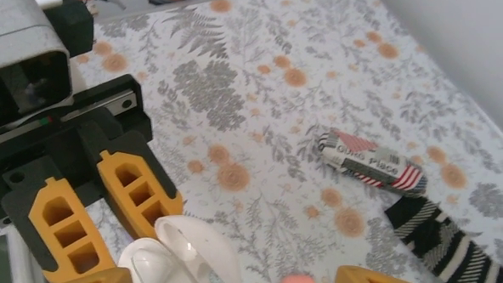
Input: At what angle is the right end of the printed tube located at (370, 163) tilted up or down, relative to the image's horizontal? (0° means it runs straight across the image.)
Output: 25 degrees down
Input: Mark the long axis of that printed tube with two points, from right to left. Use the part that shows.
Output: (427, 190) and (318, 139)
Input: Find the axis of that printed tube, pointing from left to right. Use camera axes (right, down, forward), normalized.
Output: [0.89, 0.43, -0.14]
